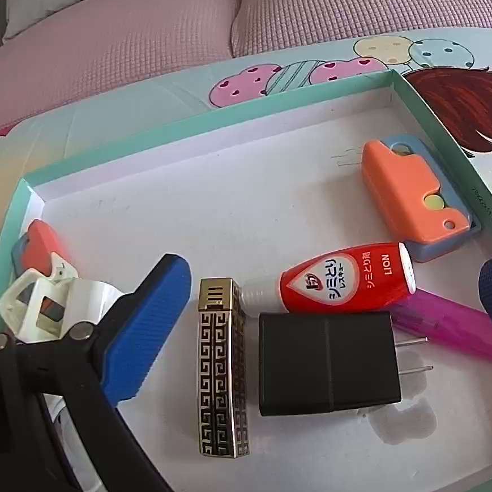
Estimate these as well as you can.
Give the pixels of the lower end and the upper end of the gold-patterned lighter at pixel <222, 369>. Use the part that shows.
<228, 458> and <222, 277>
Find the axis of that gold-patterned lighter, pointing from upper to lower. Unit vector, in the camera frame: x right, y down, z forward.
x=-0.02, y=0.90, z=-0.44
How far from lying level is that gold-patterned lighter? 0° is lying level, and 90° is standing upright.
3 deg
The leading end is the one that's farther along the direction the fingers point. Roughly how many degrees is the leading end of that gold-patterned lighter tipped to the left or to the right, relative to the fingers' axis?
8 deg left
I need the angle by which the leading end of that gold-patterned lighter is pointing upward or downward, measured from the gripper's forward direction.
35 deg up
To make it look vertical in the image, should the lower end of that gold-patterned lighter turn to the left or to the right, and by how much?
turn it 2 deg left
